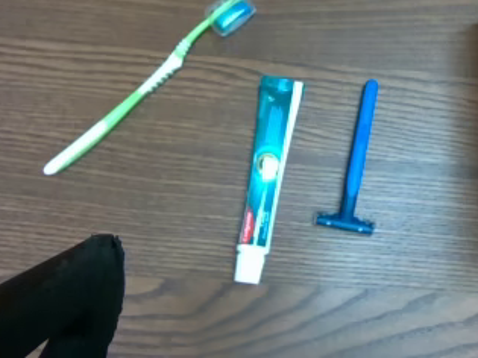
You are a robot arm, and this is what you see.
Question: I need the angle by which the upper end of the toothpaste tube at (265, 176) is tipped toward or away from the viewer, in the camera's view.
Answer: 16 deg away from the viewer

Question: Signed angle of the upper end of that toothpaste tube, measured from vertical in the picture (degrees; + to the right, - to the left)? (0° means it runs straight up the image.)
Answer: 10

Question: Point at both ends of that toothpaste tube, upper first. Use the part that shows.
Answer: (282, 77) and (247, 282)

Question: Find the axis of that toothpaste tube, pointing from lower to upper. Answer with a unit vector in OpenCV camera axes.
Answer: (0.16, -0.95, 0.25)

